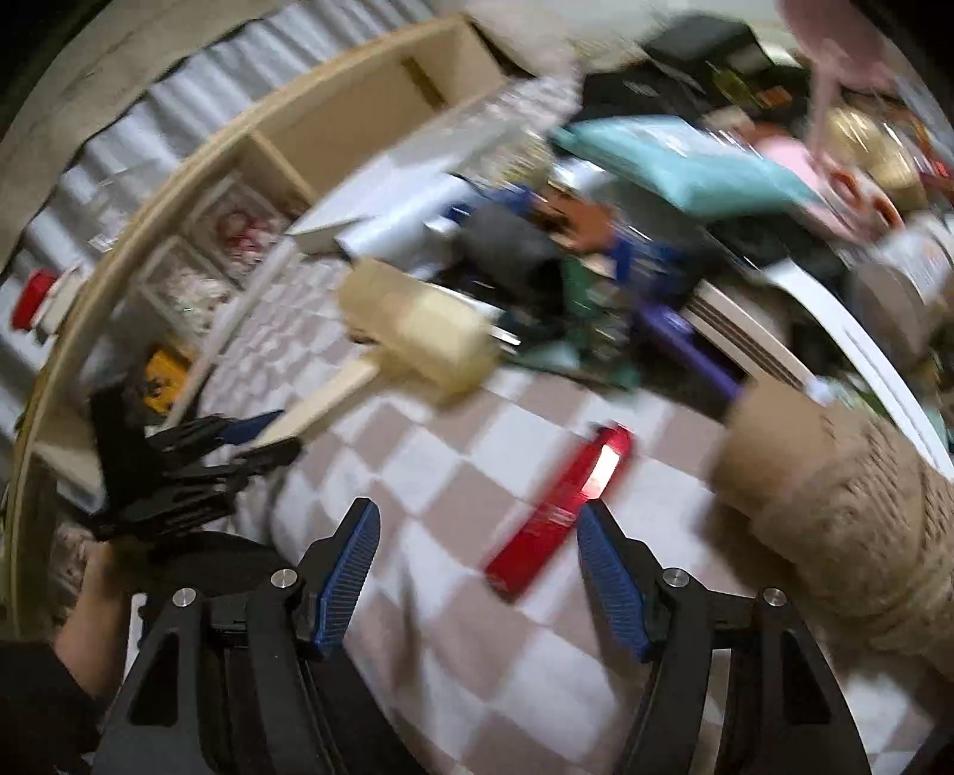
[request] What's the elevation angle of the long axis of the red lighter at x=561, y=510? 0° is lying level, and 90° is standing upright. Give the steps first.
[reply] Ends: upper x=622, y=426; lower x=494, y=590
Axis, lower to upper (right, down, forward): (0.65, -0.71, 0.28)
Up: (-0.45, -0.60, -0.66)
Result: 3°
